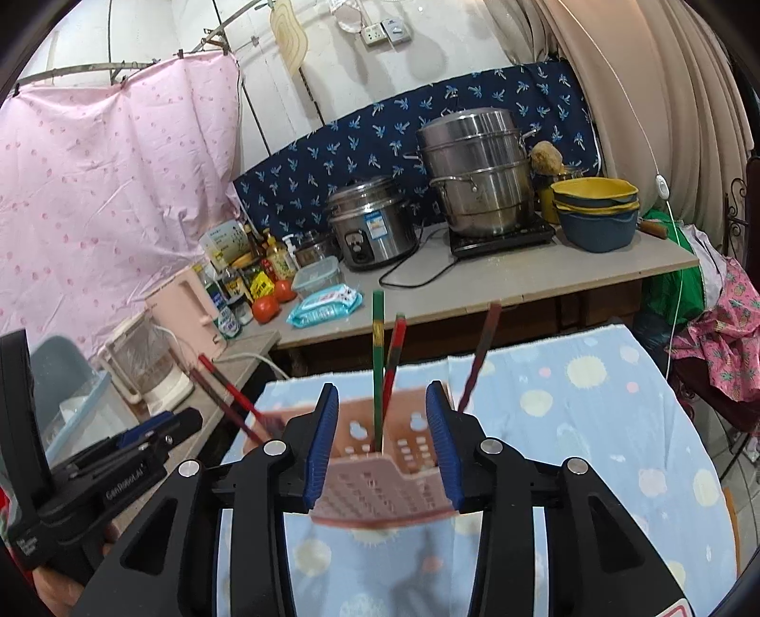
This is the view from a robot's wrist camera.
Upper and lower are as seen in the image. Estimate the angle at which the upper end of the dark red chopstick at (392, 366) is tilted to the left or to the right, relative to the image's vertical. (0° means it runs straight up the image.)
right by 12 degrees

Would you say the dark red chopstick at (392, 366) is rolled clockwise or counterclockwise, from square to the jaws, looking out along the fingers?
CW

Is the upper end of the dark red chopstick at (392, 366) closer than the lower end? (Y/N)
Y

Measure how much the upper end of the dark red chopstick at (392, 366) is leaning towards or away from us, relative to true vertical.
away by 15 degrees

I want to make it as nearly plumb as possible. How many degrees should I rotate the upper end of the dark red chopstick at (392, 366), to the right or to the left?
turn it left by 31 degrees

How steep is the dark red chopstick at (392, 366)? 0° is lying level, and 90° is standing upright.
56 degrees

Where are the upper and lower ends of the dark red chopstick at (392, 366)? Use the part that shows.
(402, 314) and (381, 418)

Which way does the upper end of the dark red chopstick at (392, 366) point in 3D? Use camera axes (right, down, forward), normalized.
(0.18, -0.97, -0.16)

